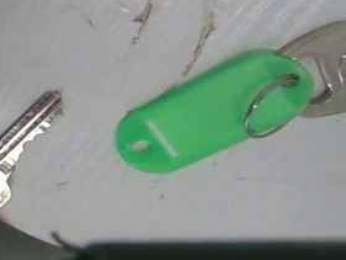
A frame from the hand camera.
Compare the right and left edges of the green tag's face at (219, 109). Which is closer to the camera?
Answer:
Left.
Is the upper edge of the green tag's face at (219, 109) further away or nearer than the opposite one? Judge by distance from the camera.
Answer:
Nearer.
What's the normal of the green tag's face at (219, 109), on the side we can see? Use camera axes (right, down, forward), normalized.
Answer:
[0.23, 0.48, -0.85]
